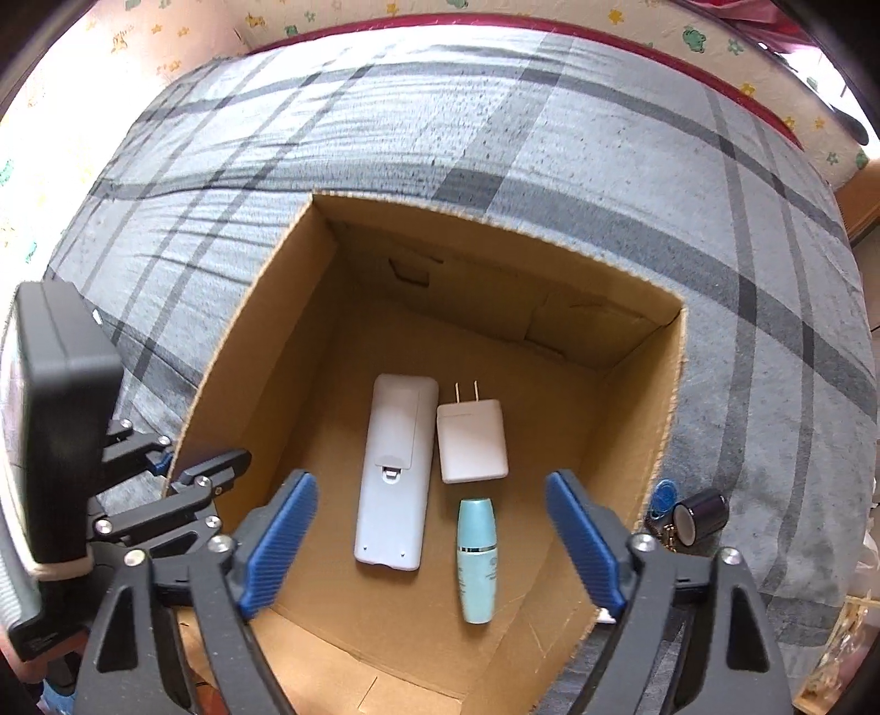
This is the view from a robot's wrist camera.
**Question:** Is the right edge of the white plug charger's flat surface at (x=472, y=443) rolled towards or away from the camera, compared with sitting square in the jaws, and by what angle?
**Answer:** towards by 9°

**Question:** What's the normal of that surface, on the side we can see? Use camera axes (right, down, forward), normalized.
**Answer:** (-0.13, -0.36, -0.92)

